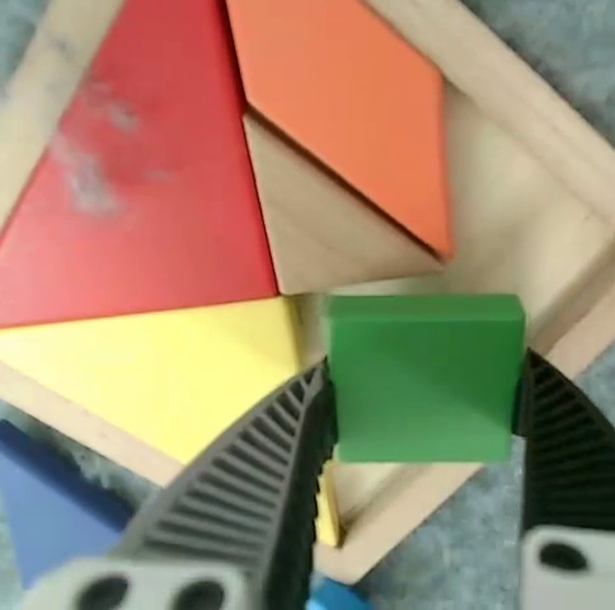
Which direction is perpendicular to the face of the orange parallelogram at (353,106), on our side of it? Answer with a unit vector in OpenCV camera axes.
(-0.15, 0.40, -0.91)

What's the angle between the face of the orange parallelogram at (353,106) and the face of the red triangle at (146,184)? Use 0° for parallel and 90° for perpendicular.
1°

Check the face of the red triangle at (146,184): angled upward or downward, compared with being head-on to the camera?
down

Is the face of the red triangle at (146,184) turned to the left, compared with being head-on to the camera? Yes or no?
yes

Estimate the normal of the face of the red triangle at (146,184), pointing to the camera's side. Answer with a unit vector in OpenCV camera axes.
(-0.16, 0.39, -0.91)

